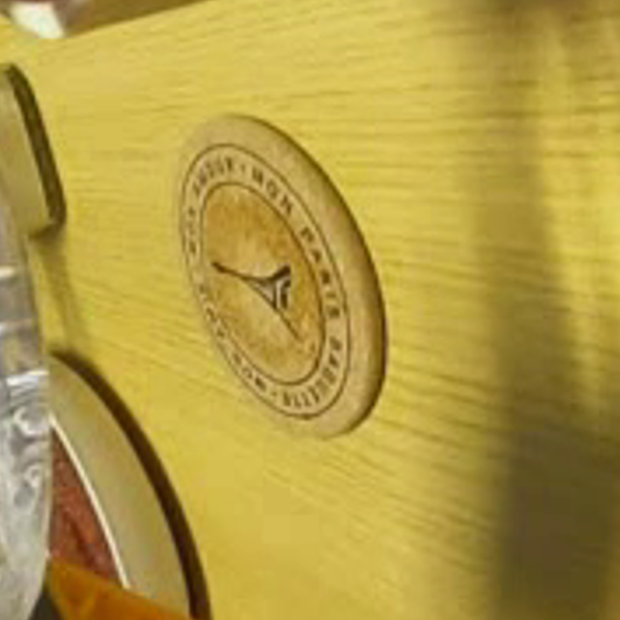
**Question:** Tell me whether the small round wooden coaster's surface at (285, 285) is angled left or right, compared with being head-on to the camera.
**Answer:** Left.

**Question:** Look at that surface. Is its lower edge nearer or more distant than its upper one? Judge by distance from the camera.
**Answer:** More distant.

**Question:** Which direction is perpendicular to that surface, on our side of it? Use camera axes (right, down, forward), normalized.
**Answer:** (-0.83, 0.34, -0.44)

